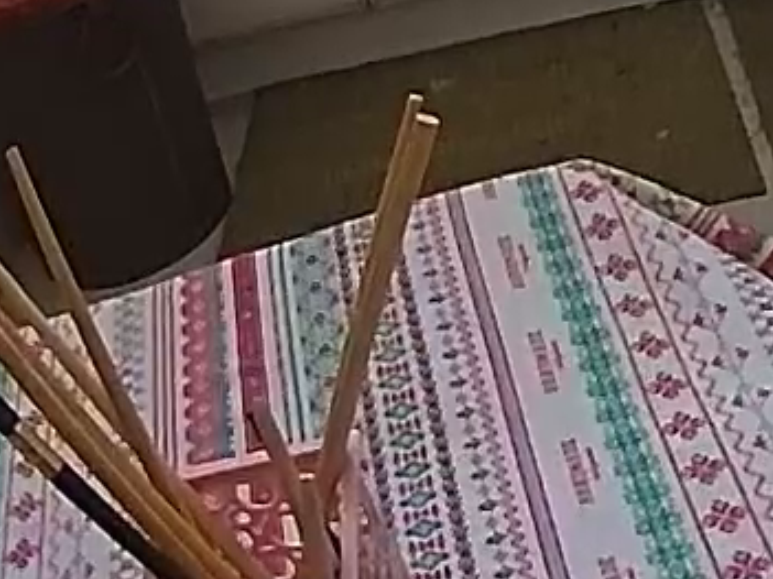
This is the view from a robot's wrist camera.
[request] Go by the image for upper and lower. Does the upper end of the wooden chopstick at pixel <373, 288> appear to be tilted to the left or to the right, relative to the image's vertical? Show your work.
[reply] Ends: upper <429, 99>; lower <324, 479>
Result: to the right
